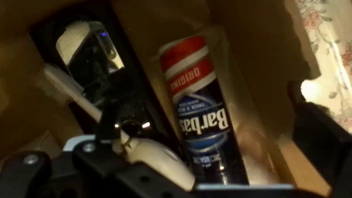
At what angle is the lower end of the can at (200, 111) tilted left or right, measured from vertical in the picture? right by 15 degrees
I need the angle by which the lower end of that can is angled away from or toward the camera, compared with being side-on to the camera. away by 6 degrees
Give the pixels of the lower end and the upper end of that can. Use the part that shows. (222, 189) and (180, 39)
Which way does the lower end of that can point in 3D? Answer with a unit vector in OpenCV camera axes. x=0.26, y=0.97, z=0.04
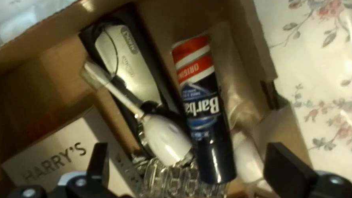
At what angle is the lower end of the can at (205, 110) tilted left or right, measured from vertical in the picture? right by 12 degrees
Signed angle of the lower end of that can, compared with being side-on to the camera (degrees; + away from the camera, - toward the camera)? 10
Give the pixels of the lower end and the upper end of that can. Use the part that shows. (221, 183) and (189, 38)
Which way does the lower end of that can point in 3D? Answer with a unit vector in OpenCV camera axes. x=0.22, y=0.97, z=0.10
